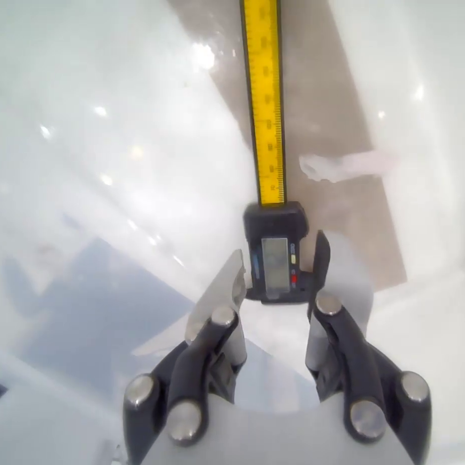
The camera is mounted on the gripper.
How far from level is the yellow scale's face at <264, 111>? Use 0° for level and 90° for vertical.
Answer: 7 degrees
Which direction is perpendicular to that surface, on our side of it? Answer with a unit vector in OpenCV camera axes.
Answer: x=-0.12, y=0.38, z=-0.92
